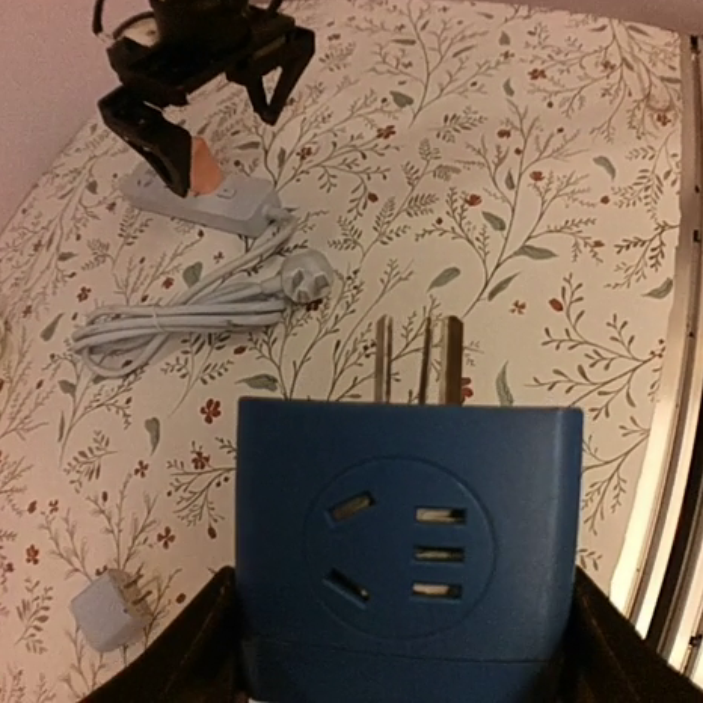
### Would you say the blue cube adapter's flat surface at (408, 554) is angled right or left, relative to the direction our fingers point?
Left

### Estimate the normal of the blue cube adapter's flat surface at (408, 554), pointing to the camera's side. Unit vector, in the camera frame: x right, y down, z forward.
x=-0.23, y=-0.14, z=-0.96

